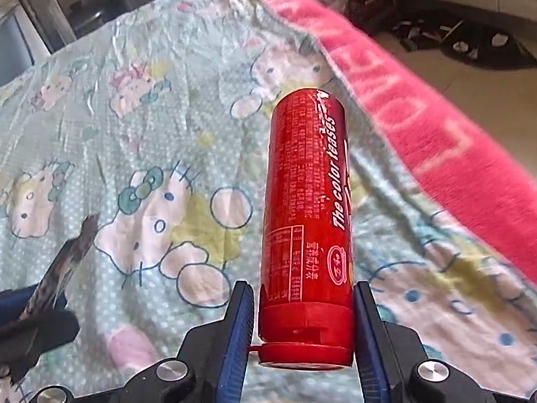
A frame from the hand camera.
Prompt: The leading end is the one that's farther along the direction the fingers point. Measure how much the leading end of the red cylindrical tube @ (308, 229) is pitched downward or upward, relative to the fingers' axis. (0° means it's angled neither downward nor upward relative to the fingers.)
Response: up by 47 degrees

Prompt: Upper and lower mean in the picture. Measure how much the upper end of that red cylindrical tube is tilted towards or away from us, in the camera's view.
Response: away by 26 degrees

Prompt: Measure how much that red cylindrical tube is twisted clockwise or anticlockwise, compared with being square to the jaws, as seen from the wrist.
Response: 0 degrees

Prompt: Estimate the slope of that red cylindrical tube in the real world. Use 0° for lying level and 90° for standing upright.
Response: 13 degrees

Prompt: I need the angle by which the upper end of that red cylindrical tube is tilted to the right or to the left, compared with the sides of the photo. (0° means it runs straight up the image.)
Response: 0 degrees

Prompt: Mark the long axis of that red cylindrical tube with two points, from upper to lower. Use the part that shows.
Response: (307, 87) and (309, 370)

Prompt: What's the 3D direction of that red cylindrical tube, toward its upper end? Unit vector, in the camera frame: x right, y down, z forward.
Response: x=0.04, y=-0.89, z=0.45

